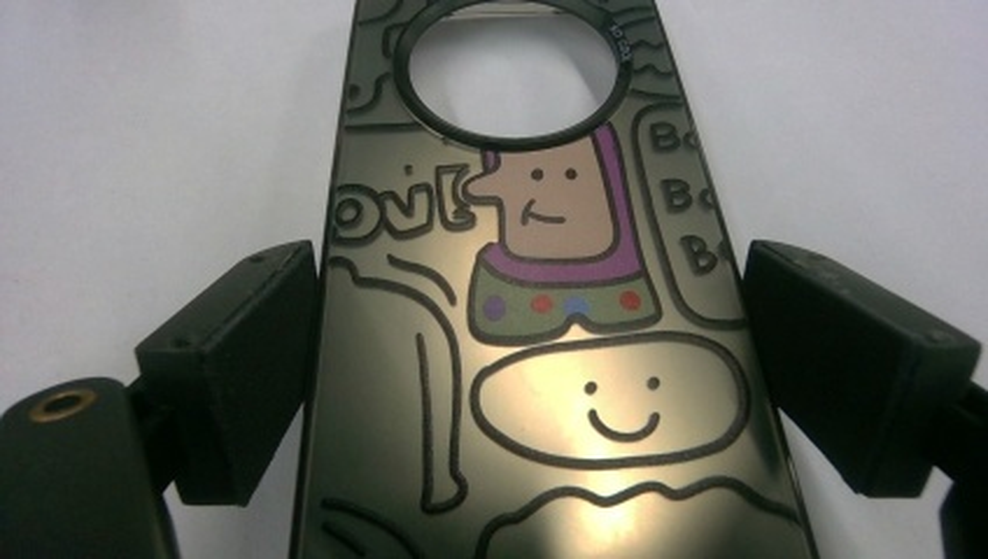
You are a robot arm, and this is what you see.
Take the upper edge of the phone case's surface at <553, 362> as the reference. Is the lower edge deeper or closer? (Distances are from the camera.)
Closer.
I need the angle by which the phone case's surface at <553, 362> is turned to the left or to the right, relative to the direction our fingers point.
Left by 3°.
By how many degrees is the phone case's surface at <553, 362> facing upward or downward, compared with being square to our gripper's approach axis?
Up by 45°.
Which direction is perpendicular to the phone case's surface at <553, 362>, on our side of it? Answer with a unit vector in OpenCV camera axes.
[-0.02, -0.45, -0.89]
